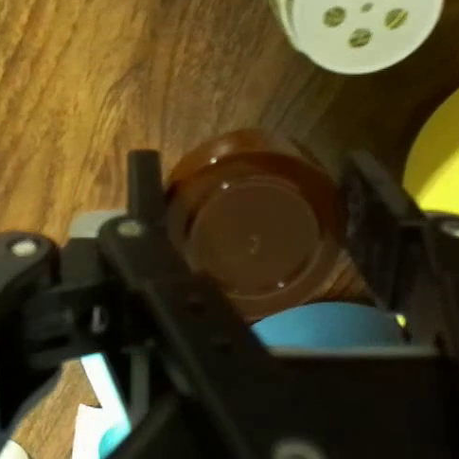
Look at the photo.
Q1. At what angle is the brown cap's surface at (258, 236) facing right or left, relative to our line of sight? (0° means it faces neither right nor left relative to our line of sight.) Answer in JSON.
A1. {"direction": "right", "degrees": 11}

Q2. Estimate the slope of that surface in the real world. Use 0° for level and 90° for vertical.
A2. 13 deg

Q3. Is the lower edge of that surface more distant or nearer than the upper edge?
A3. more distant

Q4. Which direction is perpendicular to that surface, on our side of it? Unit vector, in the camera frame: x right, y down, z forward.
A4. (0.14, 0.48, -0.87)

